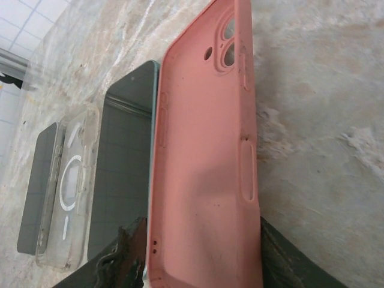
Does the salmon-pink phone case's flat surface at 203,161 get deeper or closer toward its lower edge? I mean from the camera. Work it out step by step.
Normal (right, down, forward): (-0.76, -0.19, -0.62)
Result: Closer
